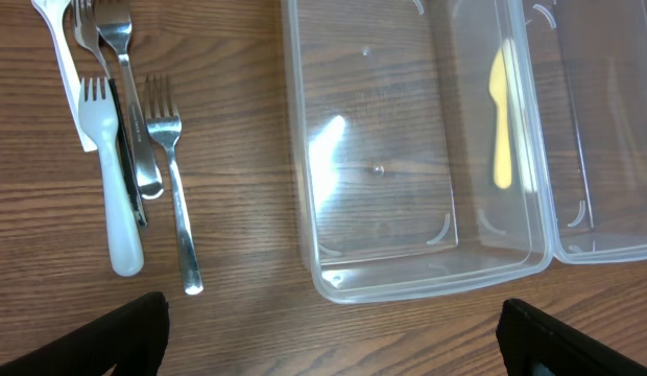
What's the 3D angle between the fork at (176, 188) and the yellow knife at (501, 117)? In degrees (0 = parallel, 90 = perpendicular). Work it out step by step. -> Ends: upper (157, 76); lower (195, 294)
Axis, lower to upper (right, down, forward): [-0.19, -0.98, 0.05]
Other ends: upper (497, 41); lower (504, 188)
Other axis, lower to upper: [-0.09, -0.99, -0.08]
Result: 10 deg
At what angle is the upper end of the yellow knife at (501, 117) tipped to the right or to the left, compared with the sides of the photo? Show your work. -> Ends: upper (497, 41); lower (504, 188)
Result: To the left by 3 deg
